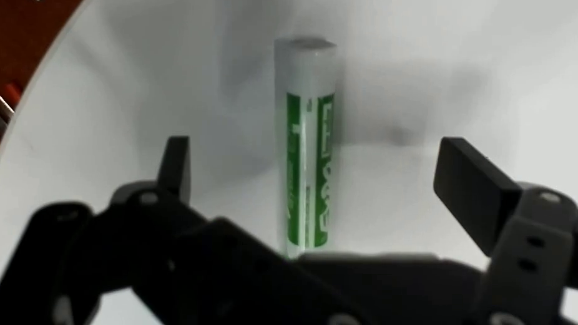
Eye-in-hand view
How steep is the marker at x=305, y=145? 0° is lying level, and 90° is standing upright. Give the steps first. Ends: upper x=303, y=38; lower x=308, y=258
Axis, lower to upper (right, down, forward): [-0.02, -0.87, -0.49]
Up: [0.11, 0.43, -0.89]
Result: 3°
